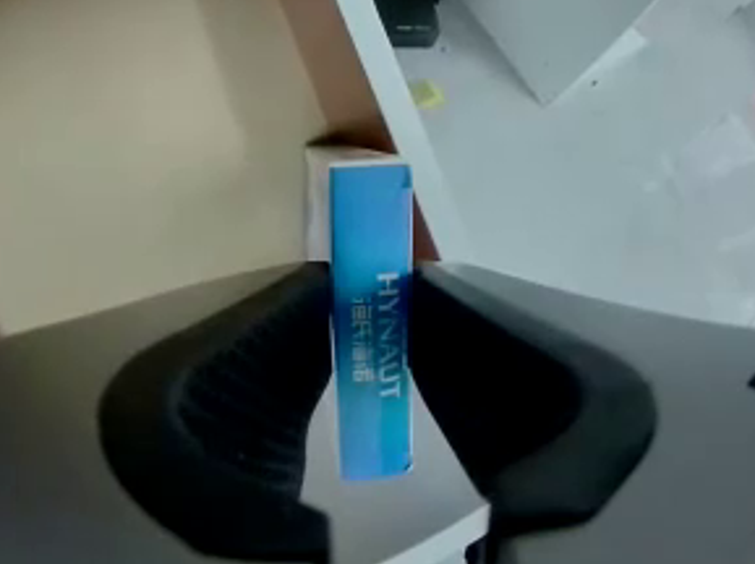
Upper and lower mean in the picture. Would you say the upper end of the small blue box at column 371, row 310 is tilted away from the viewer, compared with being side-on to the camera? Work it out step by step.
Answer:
Ends: upper column 366, row 158; lower column 377, row 479
Axis, lower to upper (right, down, forward): [-0.03, -0.92, -0.39]
Result: No
